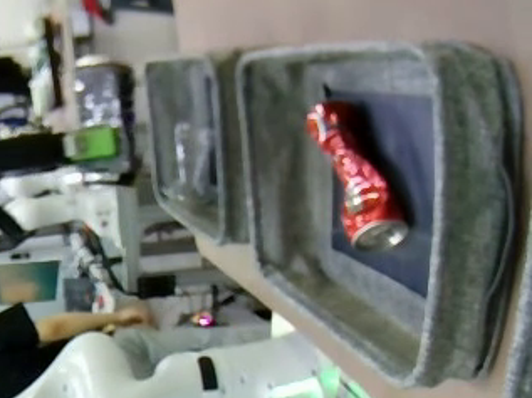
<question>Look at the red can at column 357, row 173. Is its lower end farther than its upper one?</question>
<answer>no</answer>
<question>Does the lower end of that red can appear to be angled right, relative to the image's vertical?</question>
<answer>yes</answer>
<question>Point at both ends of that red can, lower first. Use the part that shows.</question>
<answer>column 383, row 250 and column 327, row 98</answer>
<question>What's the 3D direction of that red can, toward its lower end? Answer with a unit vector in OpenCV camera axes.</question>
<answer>[0.24, 0.87, -0.44]</answer>
